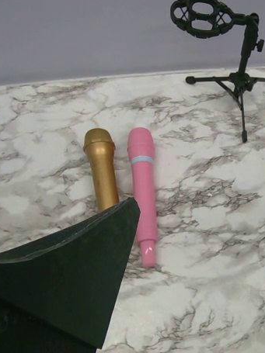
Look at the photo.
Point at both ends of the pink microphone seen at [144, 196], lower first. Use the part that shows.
[150, 266] and [139, 127]
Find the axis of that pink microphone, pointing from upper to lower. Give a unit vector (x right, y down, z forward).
x=0.05, y=0.89, z=-0.45
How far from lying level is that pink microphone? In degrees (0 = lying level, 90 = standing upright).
4°
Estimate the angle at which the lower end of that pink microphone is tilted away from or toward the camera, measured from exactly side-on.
toward the camera by 24°
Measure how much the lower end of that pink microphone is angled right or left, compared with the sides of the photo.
right by 4°
